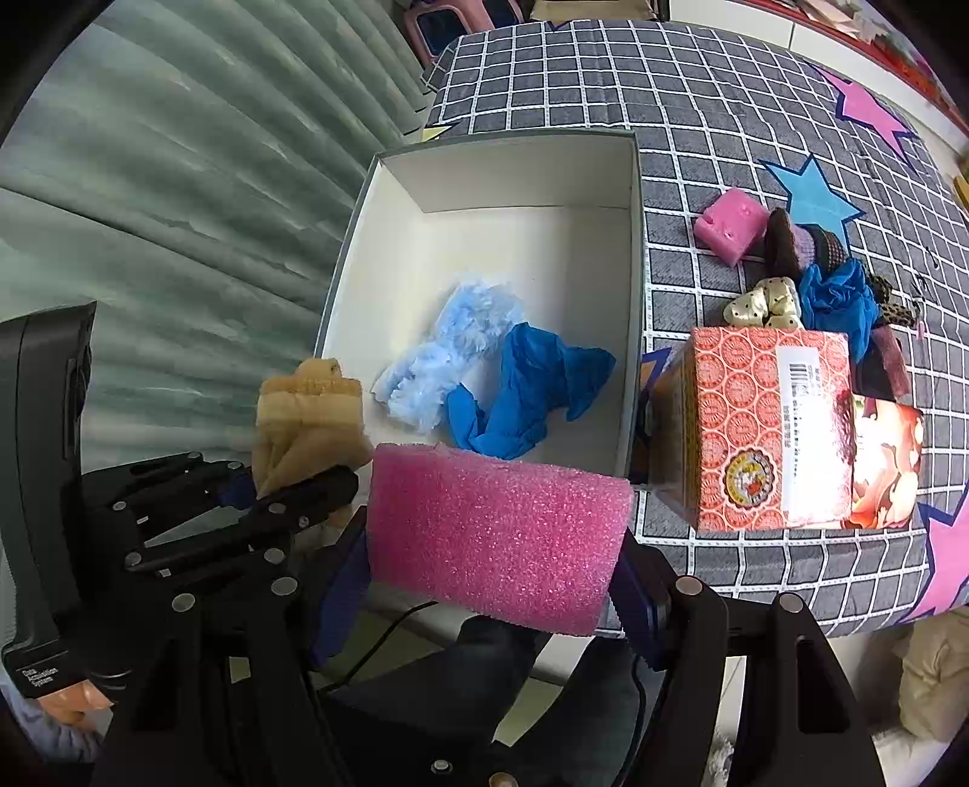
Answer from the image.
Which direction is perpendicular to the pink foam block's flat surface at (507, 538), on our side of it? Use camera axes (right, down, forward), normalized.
[-0.23, -0.14, -0.96]
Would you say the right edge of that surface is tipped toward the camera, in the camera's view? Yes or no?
Yes
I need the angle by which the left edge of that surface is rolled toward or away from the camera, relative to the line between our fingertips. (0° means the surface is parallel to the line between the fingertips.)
13 degrees away from the camera
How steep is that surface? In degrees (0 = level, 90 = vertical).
4 degrees
